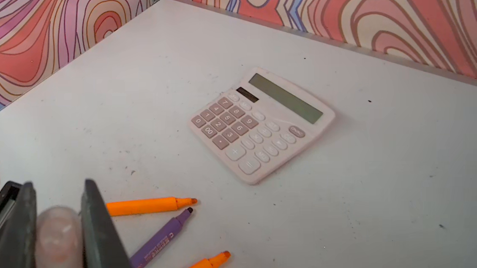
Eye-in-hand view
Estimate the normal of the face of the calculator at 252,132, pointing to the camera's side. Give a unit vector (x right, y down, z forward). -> x=-0.04, y=-0.55, z=-0.83
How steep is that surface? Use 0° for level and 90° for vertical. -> 8°
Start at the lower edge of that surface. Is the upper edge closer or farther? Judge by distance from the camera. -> farther
